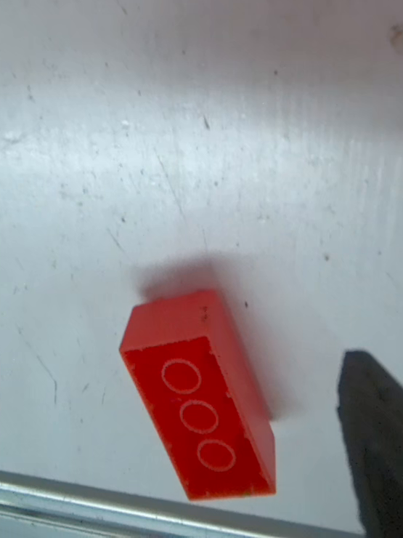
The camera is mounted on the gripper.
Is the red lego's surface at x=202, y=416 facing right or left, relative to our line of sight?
left
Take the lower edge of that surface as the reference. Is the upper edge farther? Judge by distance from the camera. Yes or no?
no
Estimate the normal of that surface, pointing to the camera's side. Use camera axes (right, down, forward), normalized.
[-0.11, 0.58, -0.80]
